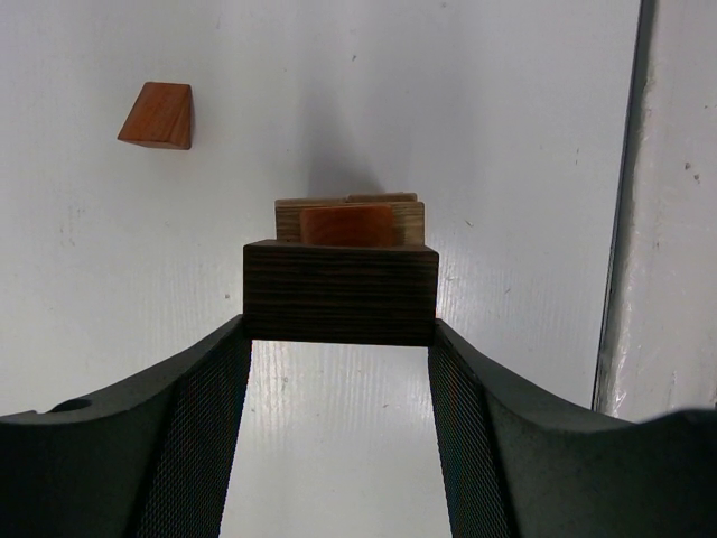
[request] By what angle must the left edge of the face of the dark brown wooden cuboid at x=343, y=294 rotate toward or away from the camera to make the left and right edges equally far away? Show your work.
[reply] Normal (right, down, forward): x=-0.01, y=0.18, z=-0.98
Result: turn it toward the camera by 3°
